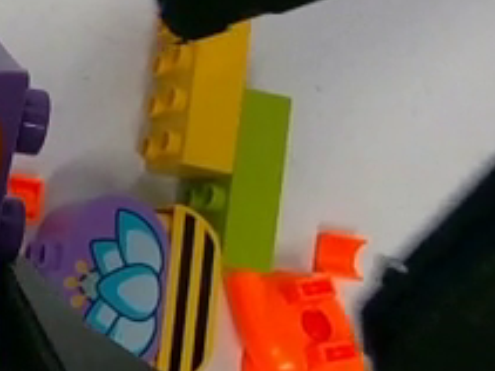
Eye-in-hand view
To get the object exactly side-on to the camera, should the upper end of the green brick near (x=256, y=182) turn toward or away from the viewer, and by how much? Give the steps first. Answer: Ends: upper (x=267, y=92); lower (x=244, y=271)
Axis, lower to upper (right, down, forward): x=0.12, y=-0.98, z=0.17
Result: turn it 10° toward the viewer
